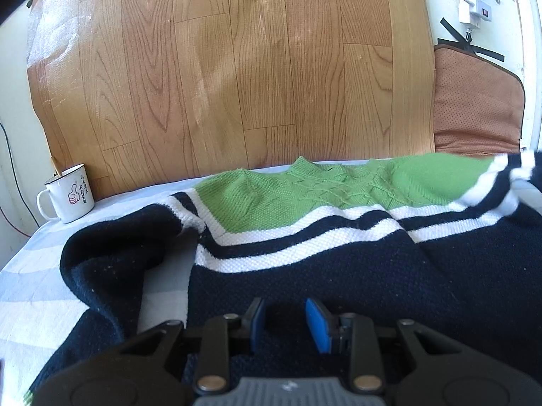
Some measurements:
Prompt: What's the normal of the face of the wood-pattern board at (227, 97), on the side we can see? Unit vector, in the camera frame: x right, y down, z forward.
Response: x=0.10, y=0.43, z=-0.90

